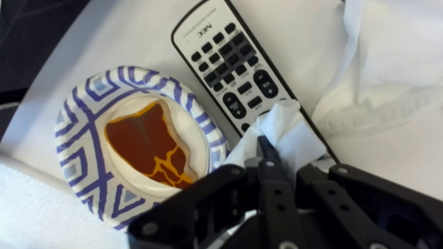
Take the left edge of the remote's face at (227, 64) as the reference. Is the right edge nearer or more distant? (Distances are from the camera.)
nearer
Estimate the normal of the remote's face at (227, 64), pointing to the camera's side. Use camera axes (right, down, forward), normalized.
(-0.23, 0.29, -0.93)
